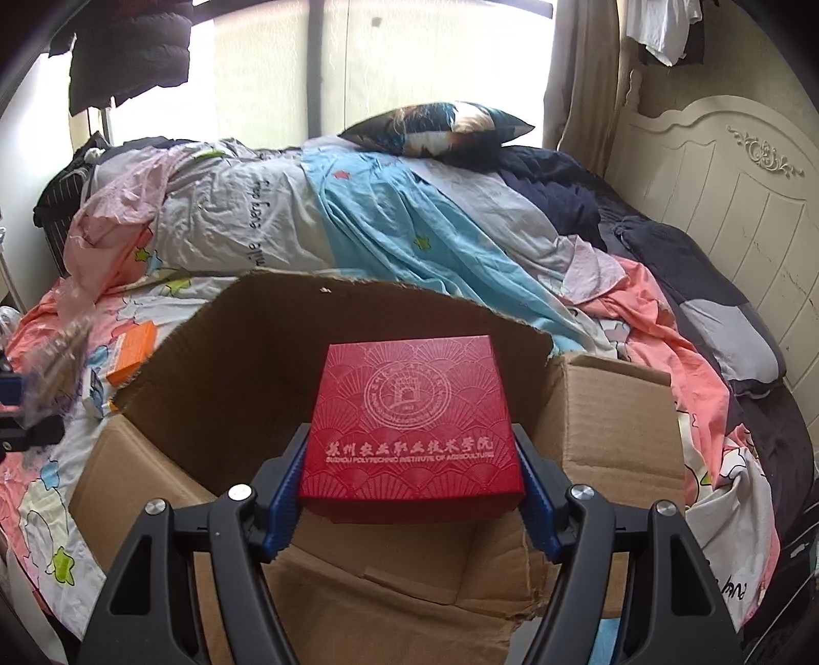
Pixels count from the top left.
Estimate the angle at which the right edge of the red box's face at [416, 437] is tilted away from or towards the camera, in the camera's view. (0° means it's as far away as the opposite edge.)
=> 4 degrees towards the camera
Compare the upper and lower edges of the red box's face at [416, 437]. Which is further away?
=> the upper edge
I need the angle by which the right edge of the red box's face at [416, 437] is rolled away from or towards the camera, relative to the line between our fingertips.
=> 5 degrees towards the camera
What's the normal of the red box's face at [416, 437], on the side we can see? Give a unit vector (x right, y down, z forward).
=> [-0.08, -0.74, -0.67]
